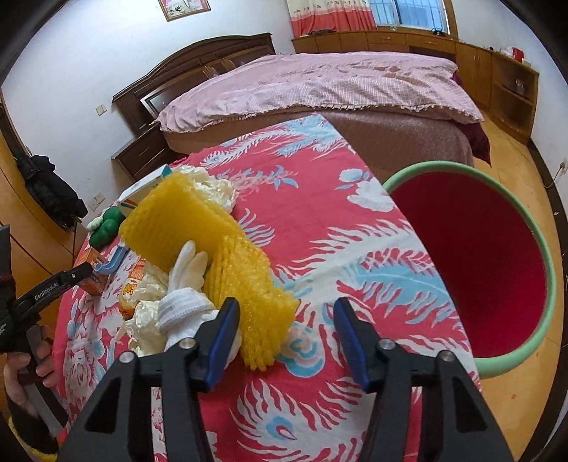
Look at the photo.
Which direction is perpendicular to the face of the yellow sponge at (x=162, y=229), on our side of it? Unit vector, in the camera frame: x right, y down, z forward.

(0.10, 0.47, -0.88)

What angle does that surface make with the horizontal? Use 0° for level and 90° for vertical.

72 deg.

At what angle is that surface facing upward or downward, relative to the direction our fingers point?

17 deg down.

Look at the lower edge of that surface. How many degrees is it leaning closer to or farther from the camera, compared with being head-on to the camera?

30 deg farther.

